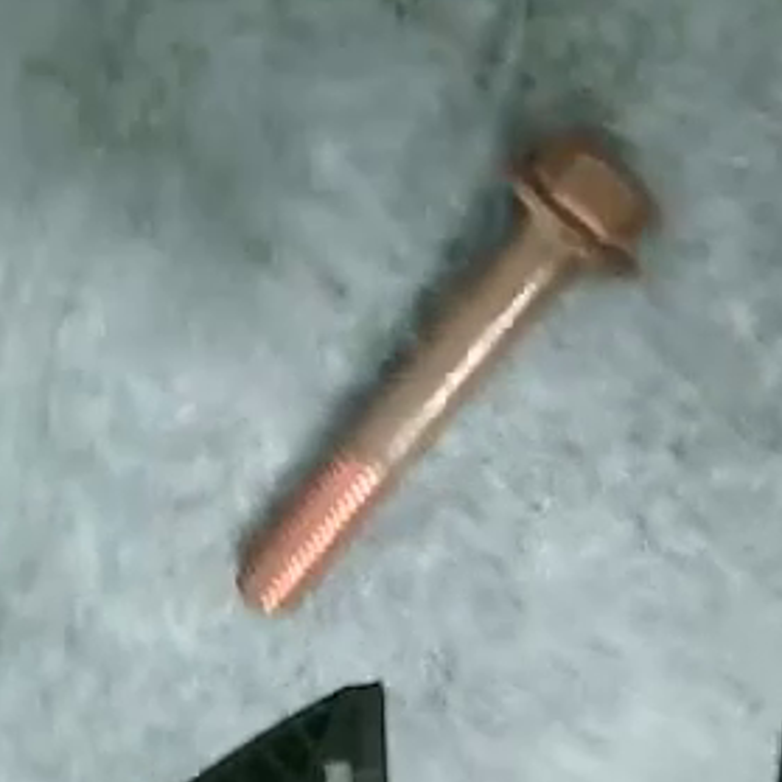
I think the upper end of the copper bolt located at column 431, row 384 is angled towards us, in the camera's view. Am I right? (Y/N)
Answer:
Y
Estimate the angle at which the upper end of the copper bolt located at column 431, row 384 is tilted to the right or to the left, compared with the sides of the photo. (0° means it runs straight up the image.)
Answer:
To the right by 39 degrees.
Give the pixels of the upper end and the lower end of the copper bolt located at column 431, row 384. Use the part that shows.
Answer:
column 616, row 157 and column 250, row 603
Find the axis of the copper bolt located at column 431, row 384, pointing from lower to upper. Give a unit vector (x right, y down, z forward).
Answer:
[0.61, -0.75, -0.26]
